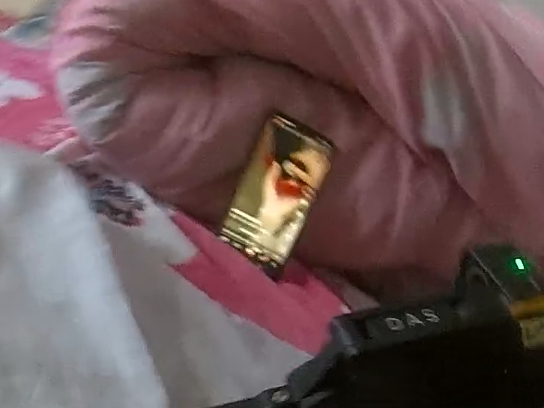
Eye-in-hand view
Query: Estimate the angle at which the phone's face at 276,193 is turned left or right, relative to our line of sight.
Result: 10 deg right
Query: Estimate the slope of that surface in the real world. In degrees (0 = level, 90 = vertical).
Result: 67 deg
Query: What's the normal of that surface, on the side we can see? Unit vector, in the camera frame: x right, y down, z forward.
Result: (0.17, -0.08, -0.98)
